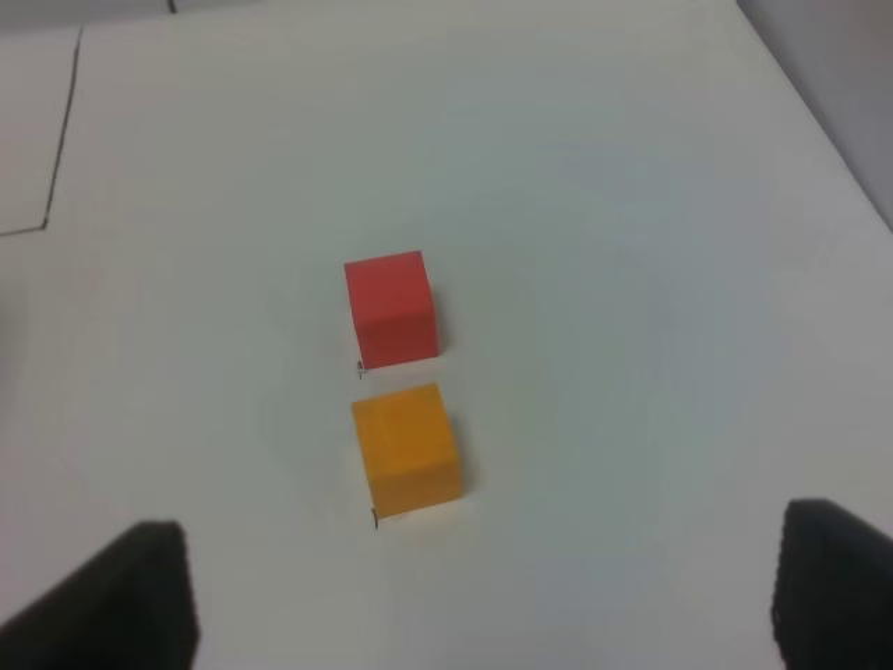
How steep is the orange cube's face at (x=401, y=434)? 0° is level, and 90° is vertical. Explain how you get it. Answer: Normal (right, down, forward): (0.00, -0.61, -0.79)
Up: (-0.04, -0.63, -0.77)
Result: 3 degrees
